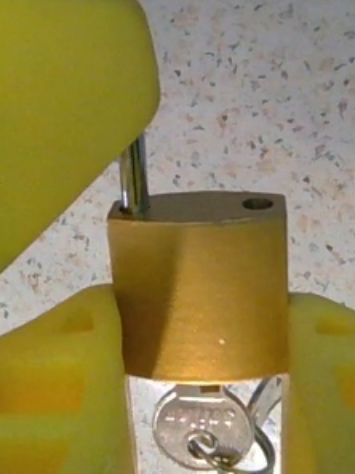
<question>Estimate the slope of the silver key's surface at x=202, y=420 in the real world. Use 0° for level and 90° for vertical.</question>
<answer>30°</answer>
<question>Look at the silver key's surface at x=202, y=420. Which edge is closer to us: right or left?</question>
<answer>the right edge</answer>
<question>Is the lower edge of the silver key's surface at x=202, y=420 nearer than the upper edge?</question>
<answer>no</answer>
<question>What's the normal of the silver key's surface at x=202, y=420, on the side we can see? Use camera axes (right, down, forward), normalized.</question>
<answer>x=-0.26, y=0.53, z=-0.81</answer>
